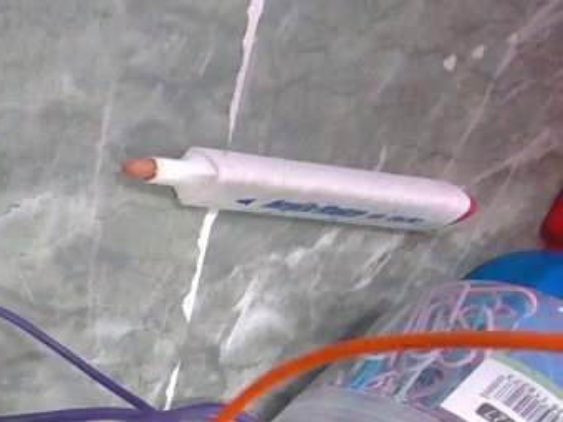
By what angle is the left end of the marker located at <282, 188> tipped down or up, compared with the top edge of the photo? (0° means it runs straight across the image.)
7 degrees up
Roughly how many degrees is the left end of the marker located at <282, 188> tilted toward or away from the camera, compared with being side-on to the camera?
50 degrees toward the camera
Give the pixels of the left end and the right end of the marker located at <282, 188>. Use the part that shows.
<122, 168> and <475, 212>
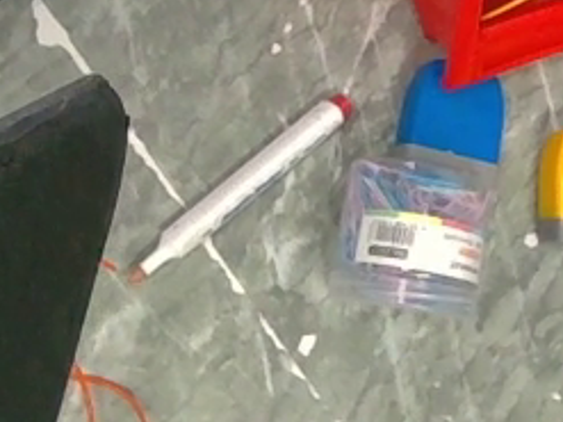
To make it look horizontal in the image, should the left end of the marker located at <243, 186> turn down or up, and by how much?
turn it 39 degrees up
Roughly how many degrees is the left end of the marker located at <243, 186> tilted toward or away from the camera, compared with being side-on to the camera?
11 degrees toward the camera
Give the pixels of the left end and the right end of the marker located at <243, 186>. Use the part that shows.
<129, 279> and <349, 99>
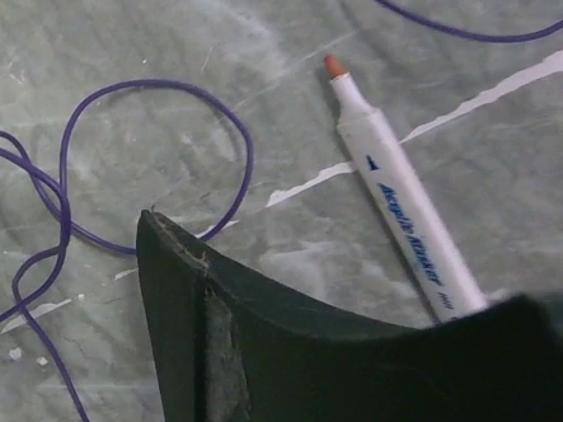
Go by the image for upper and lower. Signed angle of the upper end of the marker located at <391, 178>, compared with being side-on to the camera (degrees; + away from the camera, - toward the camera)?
-13
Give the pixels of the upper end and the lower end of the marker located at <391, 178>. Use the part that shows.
<325, 56> and <465, 316>
